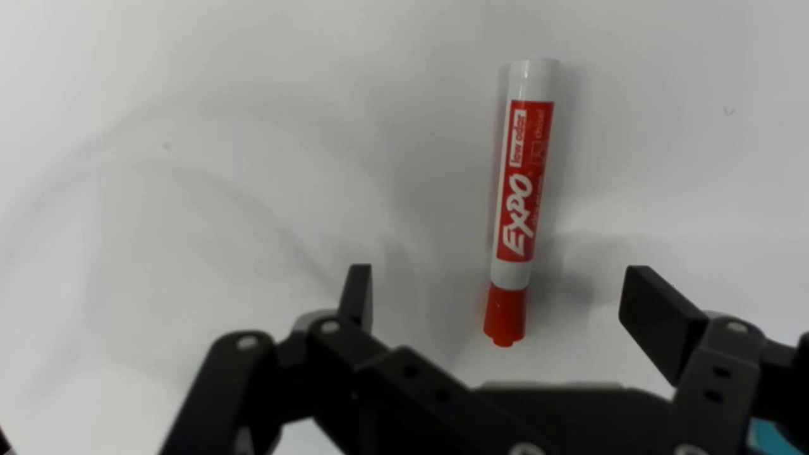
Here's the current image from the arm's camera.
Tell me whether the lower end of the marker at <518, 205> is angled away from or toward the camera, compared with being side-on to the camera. Away from the camera
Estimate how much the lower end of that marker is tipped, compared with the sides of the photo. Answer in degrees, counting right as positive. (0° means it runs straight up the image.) -6
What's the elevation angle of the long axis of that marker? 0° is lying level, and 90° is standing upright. 2°
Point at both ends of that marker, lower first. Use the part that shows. <502, 346> and <534, 58>
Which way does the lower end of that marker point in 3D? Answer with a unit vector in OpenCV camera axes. x=-0.03, y=0.95, z=0.32
